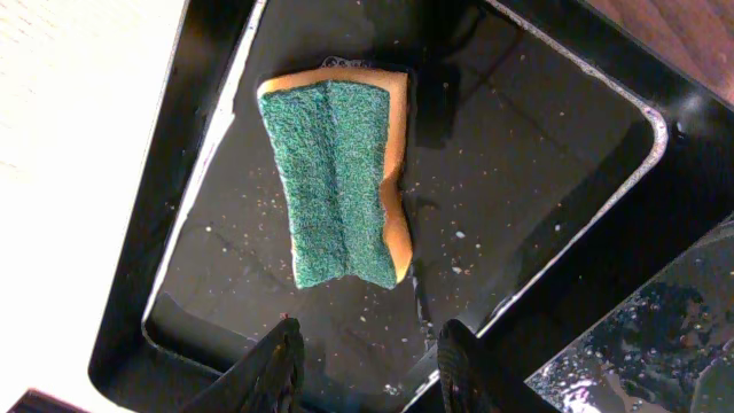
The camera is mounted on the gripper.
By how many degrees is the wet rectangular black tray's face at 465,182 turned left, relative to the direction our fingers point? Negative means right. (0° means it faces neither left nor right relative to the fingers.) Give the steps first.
Normal (right, down, forward): x=-0.09, y=0.46, z=-0.88
Fingers: x=0.01, y=-0.44, z=0.90
Result: 4

